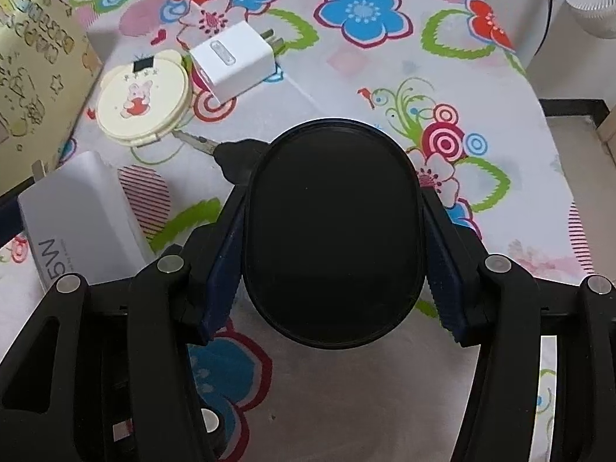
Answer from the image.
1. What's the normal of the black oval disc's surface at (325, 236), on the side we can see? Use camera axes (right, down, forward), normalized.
x=-0.07, y=-0.26, z=-0.96
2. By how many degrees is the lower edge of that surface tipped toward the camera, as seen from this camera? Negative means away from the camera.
14
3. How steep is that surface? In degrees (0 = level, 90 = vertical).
4°
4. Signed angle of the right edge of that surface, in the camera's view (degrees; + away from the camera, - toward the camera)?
-1
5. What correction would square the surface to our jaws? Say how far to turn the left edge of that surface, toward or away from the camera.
0°
